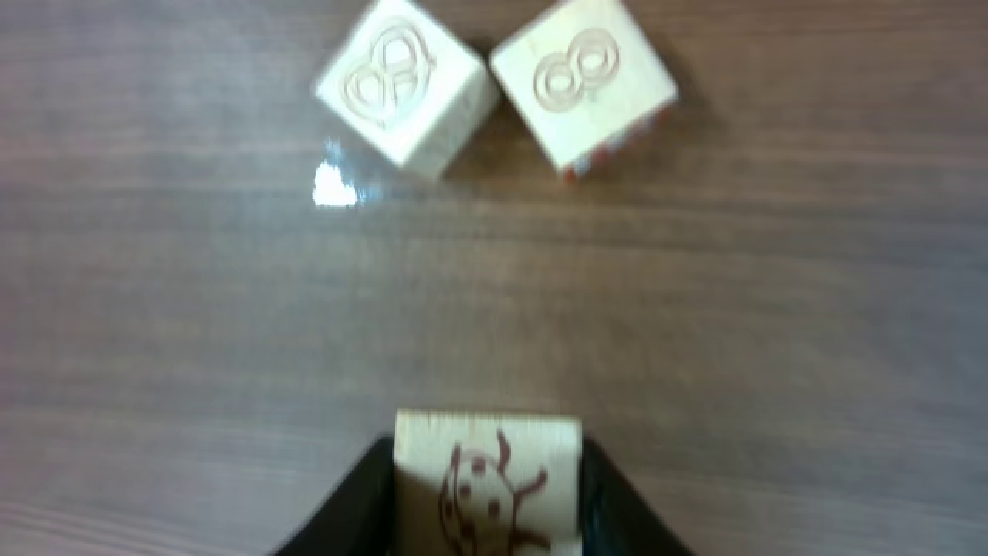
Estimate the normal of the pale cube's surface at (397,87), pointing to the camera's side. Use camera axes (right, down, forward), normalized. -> x=-0.16, y=0.11, z=-0.98
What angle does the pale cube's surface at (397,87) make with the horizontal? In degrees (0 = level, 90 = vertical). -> 1°
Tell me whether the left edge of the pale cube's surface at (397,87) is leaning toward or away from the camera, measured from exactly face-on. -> Away
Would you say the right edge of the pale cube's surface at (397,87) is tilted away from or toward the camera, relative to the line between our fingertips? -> Toward
